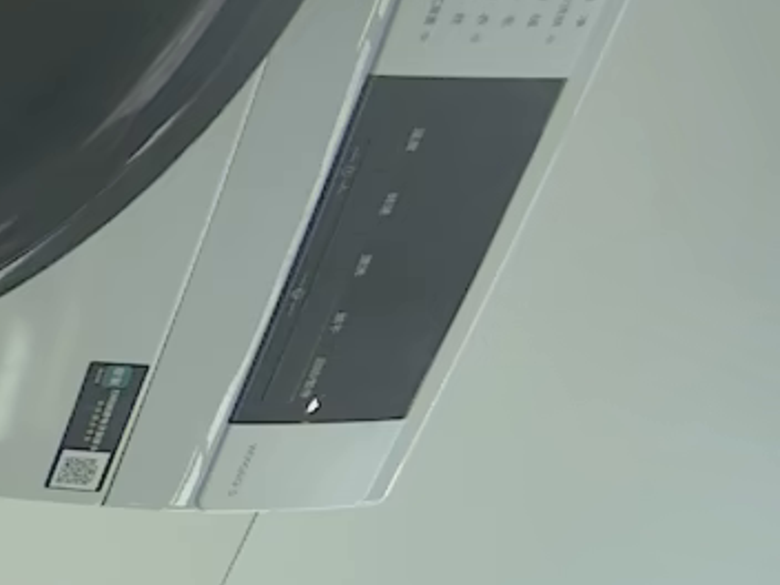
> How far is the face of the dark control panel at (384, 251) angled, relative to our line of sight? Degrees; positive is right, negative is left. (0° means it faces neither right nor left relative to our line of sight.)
36
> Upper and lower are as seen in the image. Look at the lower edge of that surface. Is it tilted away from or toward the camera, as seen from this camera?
away from the camera
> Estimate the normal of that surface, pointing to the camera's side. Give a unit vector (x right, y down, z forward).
[0.54, 0.44, -0.72]
